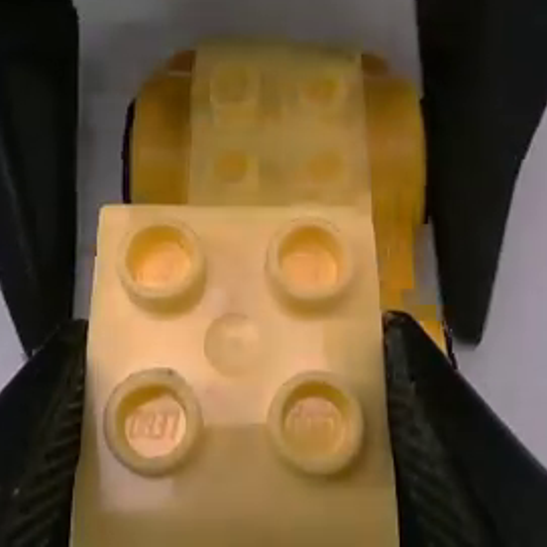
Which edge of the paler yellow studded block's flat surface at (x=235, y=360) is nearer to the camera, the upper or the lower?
lower
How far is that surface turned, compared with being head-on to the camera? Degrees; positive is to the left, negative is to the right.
0
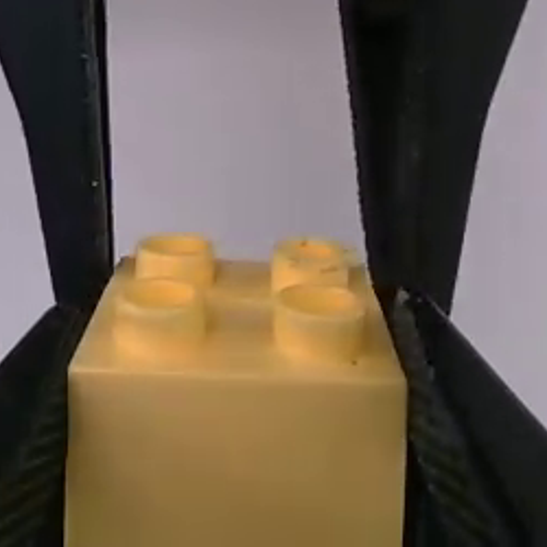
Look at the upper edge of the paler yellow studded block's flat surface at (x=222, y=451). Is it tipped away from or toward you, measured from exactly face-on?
toward
